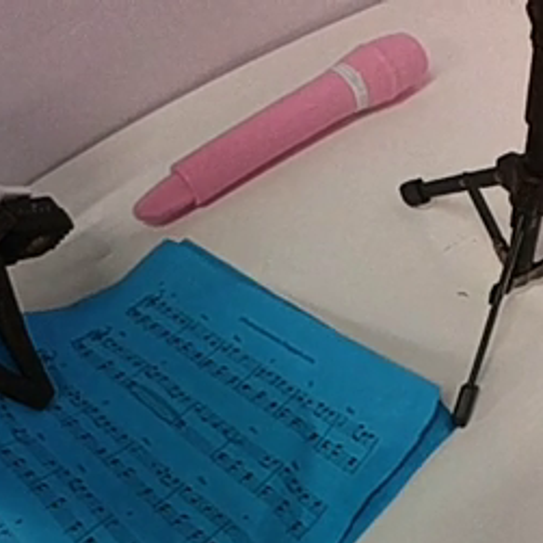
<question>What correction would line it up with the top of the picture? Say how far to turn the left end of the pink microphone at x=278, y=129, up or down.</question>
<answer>turn it 31 degrees up</answer>
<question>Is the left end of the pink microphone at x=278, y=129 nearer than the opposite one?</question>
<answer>yes</answer>
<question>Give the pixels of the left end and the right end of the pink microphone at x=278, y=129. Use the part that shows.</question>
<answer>x=139, y=219 and x=423, y=48</answer>
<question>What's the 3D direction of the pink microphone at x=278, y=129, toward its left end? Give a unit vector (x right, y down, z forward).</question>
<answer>x=-0.79, y=0.56, z=-0.25</answer>
